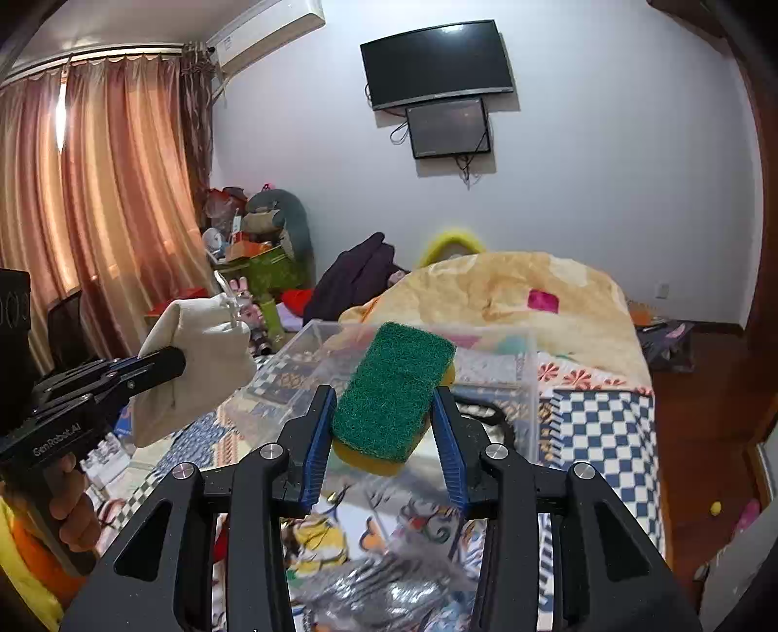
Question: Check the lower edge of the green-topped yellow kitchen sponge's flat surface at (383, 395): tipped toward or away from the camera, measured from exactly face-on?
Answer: Toward the camera

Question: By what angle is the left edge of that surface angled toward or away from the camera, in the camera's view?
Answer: 2 degrees away from the camera

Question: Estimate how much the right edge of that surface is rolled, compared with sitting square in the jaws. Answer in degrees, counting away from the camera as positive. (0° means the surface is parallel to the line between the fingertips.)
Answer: -2

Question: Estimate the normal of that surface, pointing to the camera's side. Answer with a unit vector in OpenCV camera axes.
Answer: (-0.02, -0.57, -0.82)

